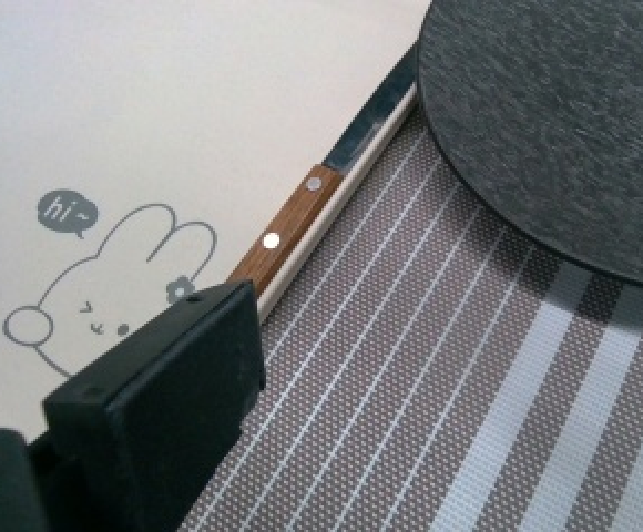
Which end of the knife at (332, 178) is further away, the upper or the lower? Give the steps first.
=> Ends: upper (423, 54); lower (241, 303)
Axis, lower to upper (right, down, forward): [0.54, -0.81, 0.23]
Result: the upper end
